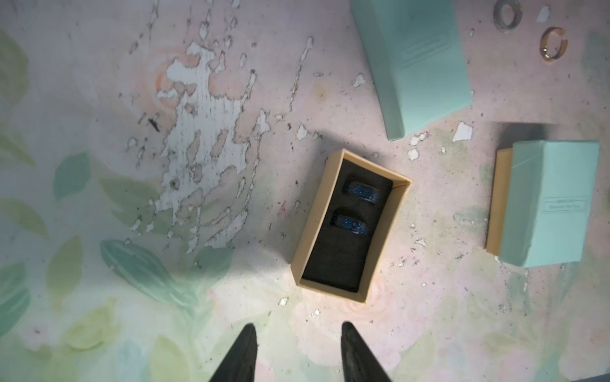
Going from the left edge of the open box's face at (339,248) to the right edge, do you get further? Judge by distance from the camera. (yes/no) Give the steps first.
Normal (right, down, forward): x=0.24, y=0.07, z=-0.97
Result: yes

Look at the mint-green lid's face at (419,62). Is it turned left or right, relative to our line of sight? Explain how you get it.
Normal (right, down, forward): x=0.20, y=0.11, z=-0.97
Result: right

